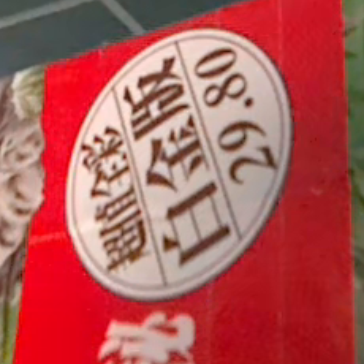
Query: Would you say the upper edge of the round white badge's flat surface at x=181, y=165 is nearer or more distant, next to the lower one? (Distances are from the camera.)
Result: More distant.
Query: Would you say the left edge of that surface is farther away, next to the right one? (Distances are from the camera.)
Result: Yes.
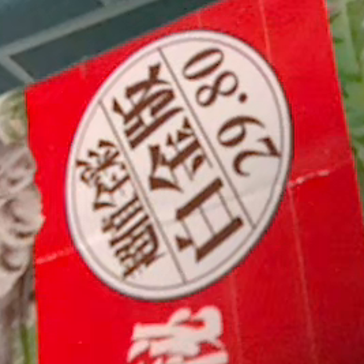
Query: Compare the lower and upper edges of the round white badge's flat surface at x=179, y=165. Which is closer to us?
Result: The lower edge.
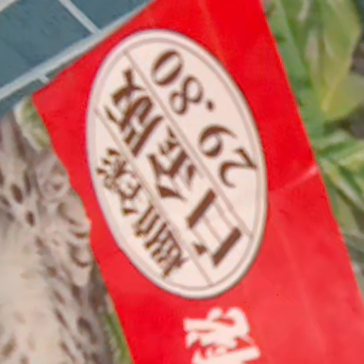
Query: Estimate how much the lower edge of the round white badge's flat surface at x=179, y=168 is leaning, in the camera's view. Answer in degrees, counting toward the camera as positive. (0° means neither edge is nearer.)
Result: -10
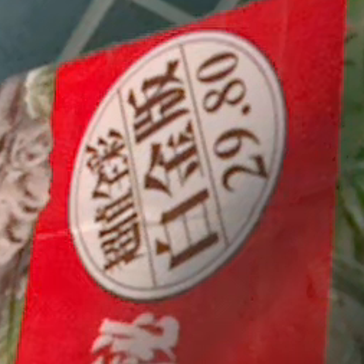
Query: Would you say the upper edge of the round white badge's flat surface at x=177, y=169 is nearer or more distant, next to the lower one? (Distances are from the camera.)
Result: More distant.
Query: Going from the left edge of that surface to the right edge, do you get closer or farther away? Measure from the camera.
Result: Closer.
